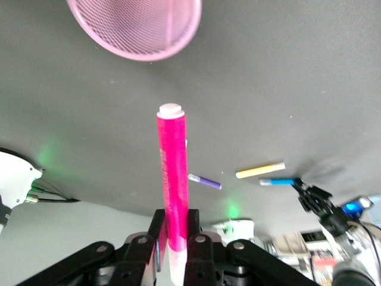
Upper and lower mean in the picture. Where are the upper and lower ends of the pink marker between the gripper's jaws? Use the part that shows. (170, 103) and (179, 285)
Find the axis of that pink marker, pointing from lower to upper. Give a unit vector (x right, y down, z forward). [-0.02, -0.93, -0.36]
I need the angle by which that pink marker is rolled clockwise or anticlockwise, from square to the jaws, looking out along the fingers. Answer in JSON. {"direction": "none", "degrees": 0}
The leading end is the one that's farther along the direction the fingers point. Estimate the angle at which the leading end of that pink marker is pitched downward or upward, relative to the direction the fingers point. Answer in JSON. {"direction": "down", "degrees": 73}
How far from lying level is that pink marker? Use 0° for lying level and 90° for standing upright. 38°
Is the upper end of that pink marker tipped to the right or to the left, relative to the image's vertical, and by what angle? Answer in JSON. {"direction": "left", "degrees": 3}
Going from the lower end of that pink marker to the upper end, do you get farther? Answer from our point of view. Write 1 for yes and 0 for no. 0
